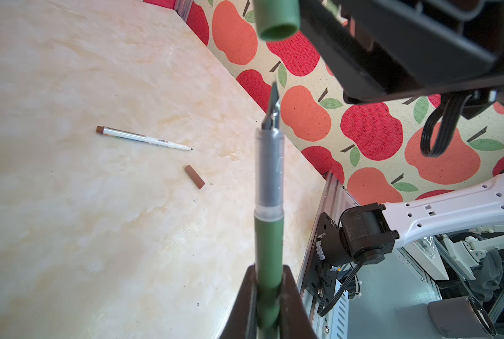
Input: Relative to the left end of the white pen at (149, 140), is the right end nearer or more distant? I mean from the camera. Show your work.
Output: Ends: right (192, 149); left (96, 128)
Axis, left to right (right, down, forward): [0.80, 0.15, 0.58]
Result: more distant
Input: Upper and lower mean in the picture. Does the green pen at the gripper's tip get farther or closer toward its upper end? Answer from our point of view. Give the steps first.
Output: Ends: upper (271, 82); lower (268, 338)
Axis, lower to upper (right, down, forward): [-0.01, -0.97, -0.26]
Result: closer
